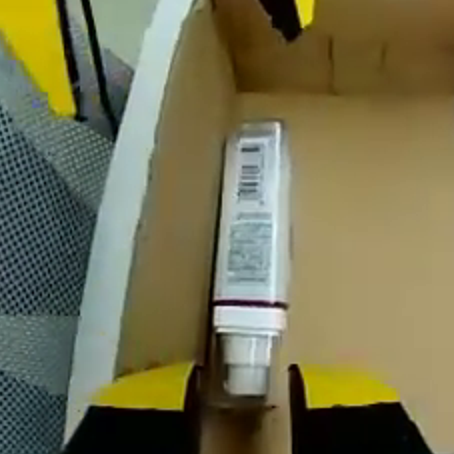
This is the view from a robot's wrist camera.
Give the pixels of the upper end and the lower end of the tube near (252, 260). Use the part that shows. (259, 120) and (244, 399)
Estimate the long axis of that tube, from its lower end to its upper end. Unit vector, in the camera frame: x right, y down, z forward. [0.07, -0.96, 0.28]
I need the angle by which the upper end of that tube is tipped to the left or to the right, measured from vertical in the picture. 3° to the right
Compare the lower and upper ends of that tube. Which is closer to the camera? the lower end
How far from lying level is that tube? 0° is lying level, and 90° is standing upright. 2°
